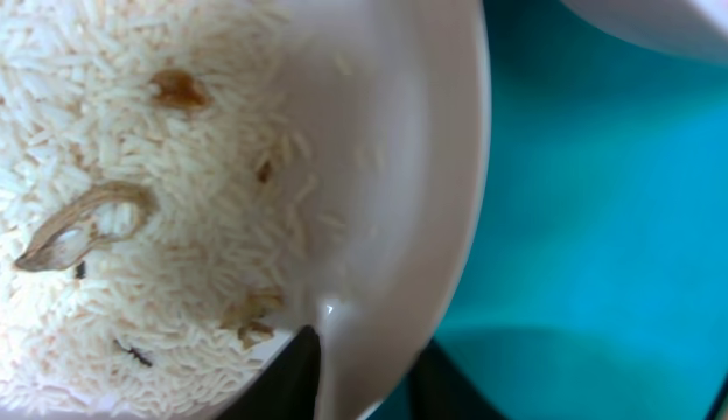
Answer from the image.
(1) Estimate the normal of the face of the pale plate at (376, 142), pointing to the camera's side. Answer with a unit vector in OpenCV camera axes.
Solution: [0.03, 0.33, -0.95]
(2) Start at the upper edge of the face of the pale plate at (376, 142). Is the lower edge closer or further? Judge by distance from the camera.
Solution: further
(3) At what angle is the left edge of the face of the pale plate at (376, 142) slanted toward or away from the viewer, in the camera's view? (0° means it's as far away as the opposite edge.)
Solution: toward by 4 deg
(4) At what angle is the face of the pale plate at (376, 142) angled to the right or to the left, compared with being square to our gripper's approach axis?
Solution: right by 2 deg
